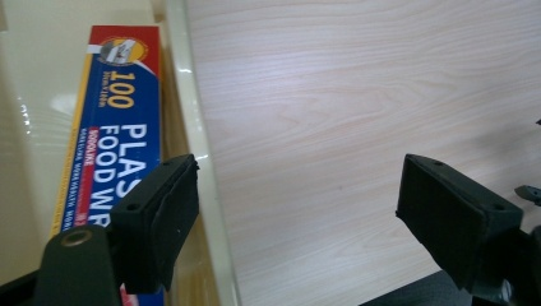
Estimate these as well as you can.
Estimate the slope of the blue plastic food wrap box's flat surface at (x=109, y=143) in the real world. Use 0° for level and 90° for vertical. 33°.
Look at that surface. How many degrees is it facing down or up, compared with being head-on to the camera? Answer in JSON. {"direction": "up", "degrees": 35}
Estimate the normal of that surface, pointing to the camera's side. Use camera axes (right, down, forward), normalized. x=0.18, y=-0.53, z=-0.83
